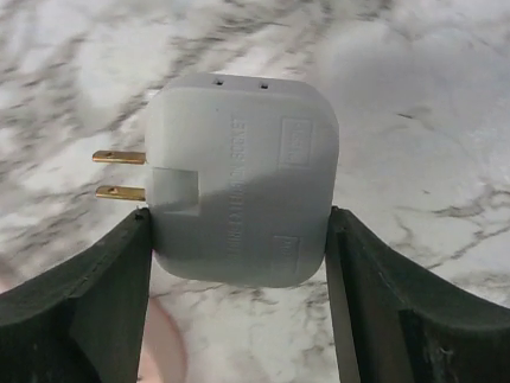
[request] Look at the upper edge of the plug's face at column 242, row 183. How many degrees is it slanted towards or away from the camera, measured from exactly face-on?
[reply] 24 deg towards
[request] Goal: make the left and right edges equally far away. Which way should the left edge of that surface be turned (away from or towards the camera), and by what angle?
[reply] turn it 7 deg towards the camera
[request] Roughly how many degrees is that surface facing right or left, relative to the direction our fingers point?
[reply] 4 deg left
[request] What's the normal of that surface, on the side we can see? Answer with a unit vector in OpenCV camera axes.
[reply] x=-0.09, y=0.43, z=-0.90
